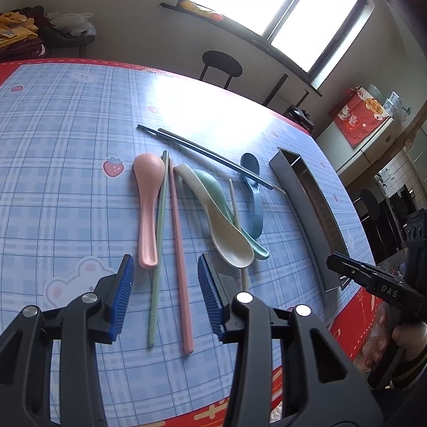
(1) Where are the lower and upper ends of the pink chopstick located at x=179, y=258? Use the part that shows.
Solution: x=188, y=355 and x=169, y=160
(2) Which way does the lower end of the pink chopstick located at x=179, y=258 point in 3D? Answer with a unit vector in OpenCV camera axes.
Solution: x=0.19, y=0.86, z=-0.47
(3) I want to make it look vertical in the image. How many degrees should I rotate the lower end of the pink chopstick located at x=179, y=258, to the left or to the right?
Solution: Turn it 6° to the left
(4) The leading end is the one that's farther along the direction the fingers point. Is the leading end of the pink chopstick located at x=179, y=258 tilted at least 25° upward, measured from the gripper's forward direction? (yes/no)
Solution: Yes
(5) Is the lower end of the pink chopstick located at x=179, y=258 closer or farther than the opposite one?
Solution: Closer
